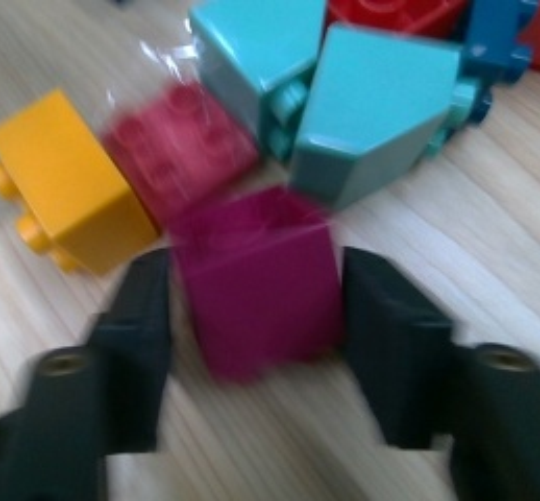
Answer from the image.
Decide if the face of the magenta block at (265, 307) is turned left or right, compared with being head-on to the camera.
Right.

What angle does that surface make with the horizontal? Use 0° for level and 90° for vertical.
35 degrees.

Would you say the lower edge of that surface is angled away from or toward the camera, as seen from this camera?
Away from the camera.

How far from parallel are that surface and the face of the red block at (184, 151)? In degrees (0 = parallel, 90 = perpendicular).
28 degrees.

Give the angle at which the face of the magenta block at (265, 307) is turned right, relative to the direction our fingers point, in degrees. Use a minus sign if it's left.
9

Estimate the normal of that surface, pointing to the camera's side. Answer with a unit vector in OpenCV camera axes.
(0.28, 0.25, -0.93)

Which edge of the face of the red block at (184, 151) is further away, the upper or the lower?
The upper edge.

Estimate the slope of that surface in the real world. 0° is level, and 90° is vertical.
7 degrees.

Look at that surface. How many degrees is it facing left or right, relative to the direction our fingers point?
Left by 1 degree.

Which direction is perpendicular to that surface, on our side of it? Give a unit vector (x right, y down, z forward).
(0.11, -0.19, -0.98)

